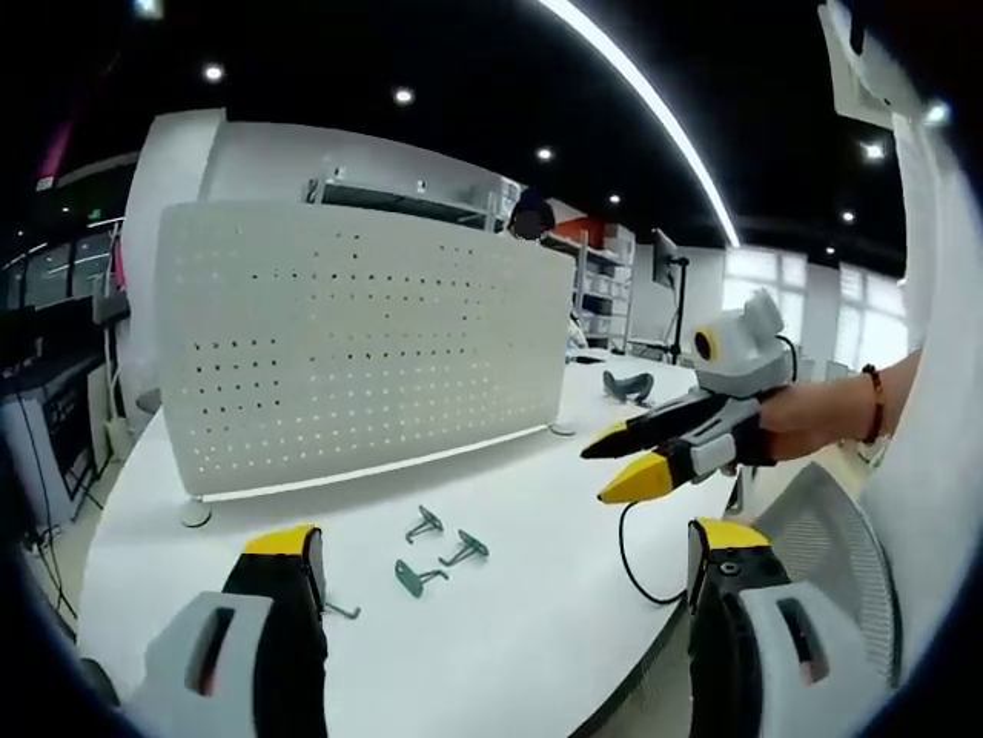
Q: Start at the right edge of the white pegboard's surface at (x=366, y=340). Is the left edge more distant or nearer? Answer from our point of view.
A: nearer
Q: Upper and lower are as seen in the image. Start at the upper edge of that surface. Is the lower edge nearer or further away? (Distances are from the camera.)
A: further away
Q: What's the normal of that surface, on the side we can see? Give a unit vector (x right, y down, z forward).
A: (0.63, 0.22, -0.74)
